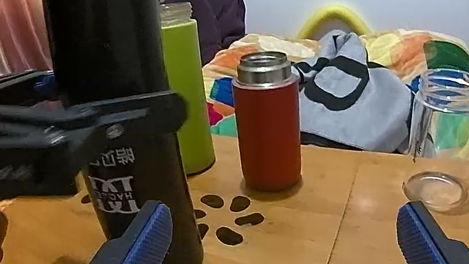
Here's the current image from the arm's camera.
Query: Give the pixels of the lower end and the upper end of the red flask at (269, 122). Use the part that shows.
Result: (275, 193) and (263, 52)
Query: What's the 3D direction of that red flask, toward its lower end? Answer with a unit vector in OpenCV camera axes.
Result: (0.12, 0.91, 0.40)
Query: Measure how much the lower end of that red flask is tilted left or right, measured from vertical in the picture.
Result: 5° right
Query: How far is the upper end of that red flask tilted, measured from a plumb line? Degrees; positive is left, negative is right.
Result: 2
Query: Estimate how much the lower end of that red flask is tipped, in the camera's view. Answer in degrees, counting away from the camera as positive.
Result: 24
